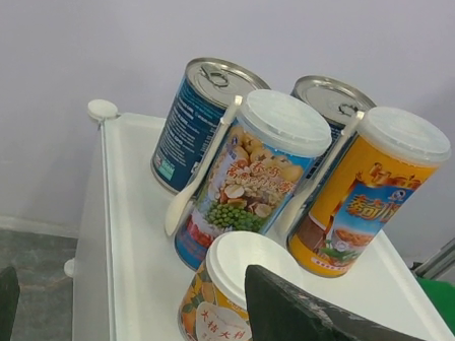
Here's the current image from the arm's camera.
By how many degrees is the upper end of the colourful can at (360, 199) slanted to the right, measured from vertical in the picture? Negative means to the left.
37

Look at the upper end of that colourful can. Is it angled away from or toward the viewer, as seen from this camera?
toward the viewer

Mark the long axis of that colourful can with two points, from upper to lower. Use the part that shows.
(421, 118) and (306, 269)

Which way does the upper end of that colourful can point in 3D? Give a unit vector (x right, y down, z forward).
[0.32, -0.78, -0.54]

